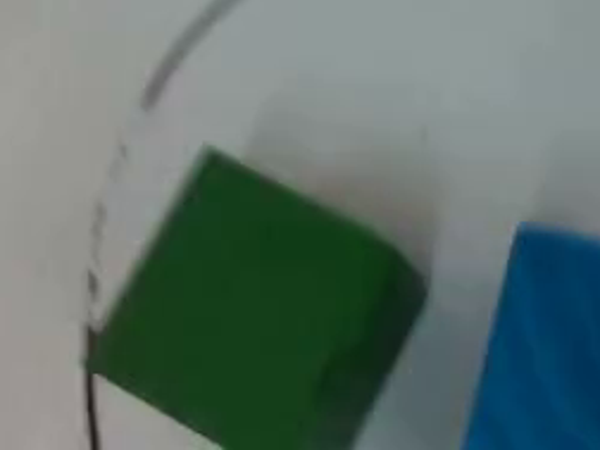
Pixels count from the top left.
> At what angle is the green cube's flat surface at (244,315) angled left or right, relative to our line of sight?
Left by 15°
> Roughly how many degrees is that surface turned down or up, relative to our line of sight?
Up by 5°
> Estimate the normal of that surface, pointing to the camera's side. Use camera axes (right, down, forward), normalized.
x=-0.22, y=-0.14, z=-0.97
